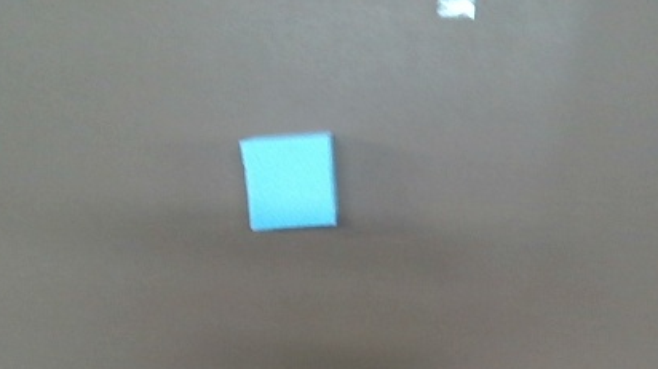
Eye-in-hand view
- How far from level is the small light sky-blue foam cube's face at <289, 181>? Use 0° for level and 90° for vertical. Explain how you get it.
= Normal (right, down, forward): (-0.06, 0.10, -0.99)
Up: (-0.03, 0.13, -0.99)
Result: 3 degrees
